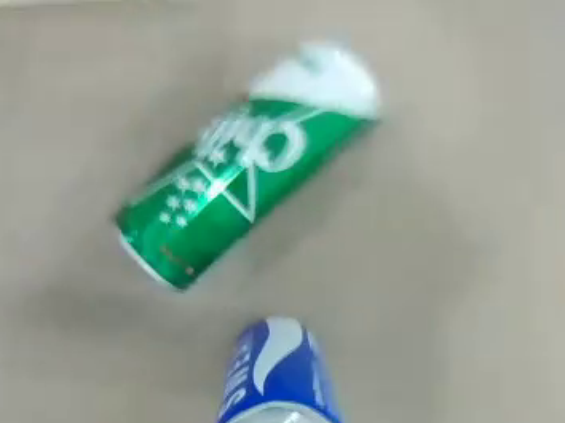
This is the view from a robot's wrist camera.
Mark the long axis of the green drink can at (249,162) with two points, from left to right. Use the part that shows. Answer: (142,266) and (361,63)
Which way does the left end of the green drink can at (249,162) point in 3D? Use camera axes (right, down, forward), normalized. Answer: (-0.73, 0.68, 0.00)
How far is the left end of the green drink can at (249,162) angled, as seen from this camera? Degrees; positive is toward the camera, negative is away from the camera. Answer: 1
